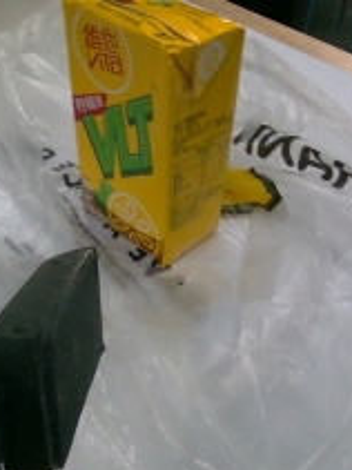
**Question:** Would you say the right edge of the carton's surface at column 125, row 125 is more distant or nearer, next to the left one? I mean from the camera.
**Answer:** Nearer.

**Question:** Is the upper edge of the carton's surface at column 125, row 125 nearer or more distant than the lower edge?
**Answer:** Nearer.

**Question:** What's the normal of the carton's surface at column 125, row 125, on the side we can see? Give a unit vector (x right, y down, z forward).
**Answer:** (-0.70, 0.42, -0.58)

